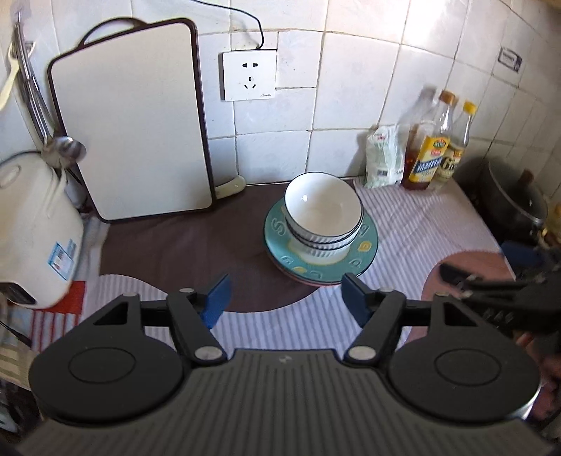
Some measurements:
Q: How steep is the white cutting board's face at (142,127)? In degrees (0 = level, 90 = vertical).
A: 82°
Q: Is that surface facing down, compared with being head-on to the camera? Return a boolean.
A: true
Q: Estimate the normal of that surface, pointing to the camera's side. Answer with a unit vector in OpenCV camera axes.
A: x=0.20, y=0.70, z=-0.69
